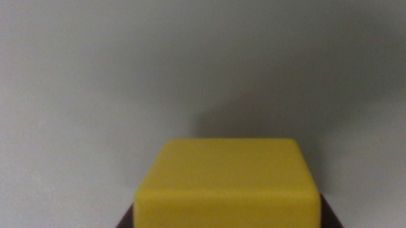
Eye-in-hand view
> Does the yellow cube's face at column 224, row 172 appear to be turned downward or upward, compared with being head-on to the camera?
upward
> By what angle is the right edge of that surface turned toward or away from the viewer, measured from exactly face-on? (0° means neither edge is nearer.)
2° toward the viewer
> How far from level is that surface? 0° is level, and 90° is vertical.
89°
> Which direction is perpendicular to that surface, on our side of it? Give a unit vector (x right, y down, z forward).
(-0.02, -0.97, -0.25)
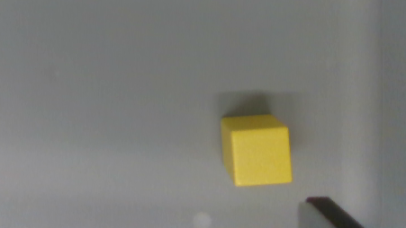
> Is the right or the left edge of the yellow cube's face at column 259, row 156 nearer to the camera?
the left edge
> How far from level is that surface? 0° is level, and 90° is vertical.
1°
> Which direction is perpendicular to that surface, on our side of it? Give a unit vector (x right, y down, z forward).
(0.16, 0.21, -0.96)
